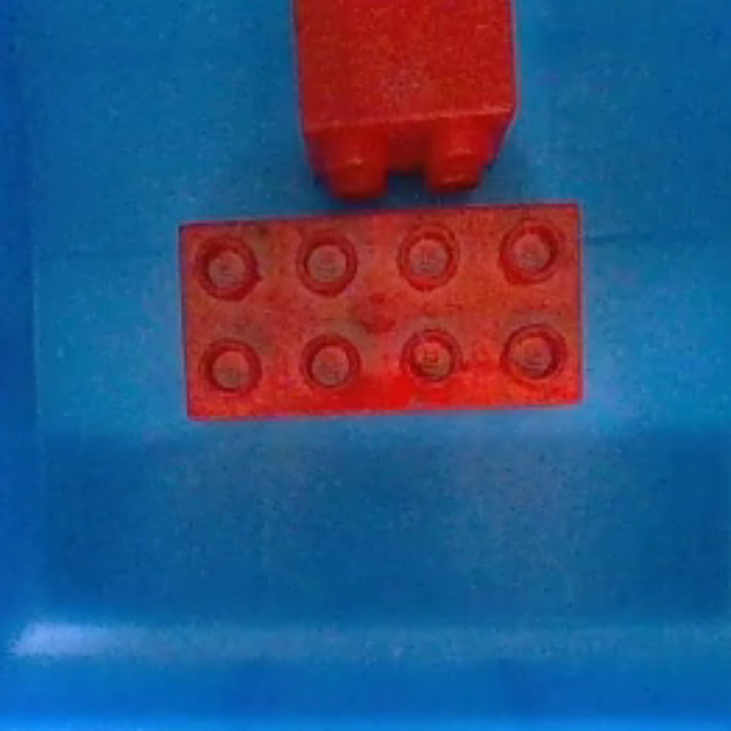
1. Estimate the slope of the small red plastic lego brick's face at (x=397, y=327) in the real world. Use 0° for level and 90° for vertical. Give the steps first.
Normal (right, down, forward): x=0.01, y=-0.06, z=-1.00
Up: x=-0.01, y=-0.05, z=-1.00
Result: 1 degree
